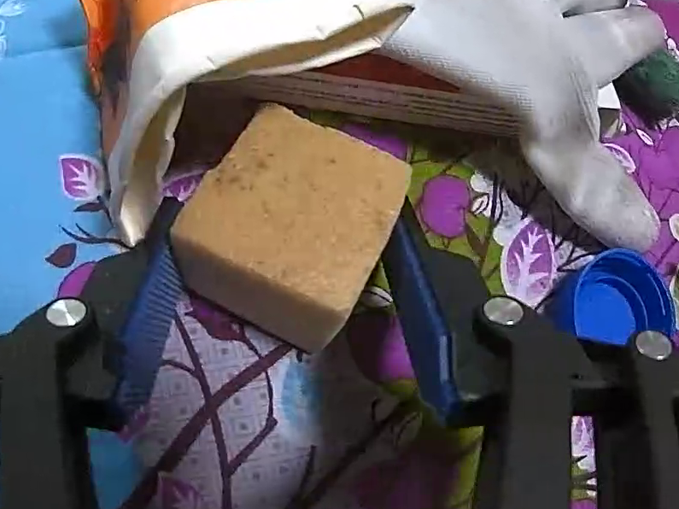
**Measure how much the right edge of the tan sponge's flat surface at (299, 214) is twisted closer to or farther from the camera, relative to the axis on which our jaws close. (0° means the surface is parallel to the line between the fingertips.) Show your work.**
Normal (right, down, forward): (0.20, -0.33, -0.92)
Line between the fingertips: (0.99, -0.01, 0.11)
Result: Farther by 6°.

